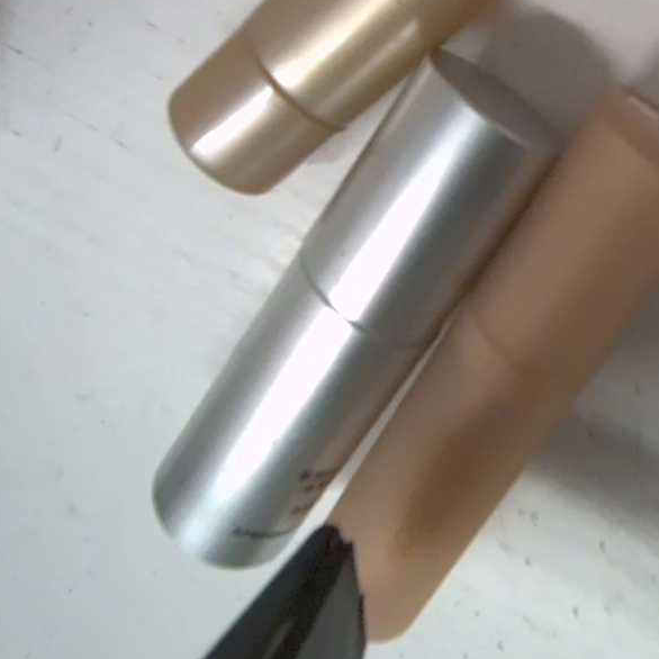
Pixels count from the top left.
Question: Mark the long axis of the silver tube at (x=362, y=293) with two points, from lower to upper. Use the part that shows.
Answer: (x=188, y=550) and (x=503, y=85)

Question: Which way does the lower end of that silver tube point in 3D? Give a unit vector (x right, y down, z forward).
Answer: (-0.49, 0.71, 0.52)

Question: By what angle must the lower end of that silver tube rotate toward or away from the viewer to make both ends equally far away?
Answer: Turn it 31° toward the viewer

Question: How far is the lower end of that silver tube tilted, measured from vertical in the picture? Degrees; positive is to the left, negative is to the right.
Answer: 34

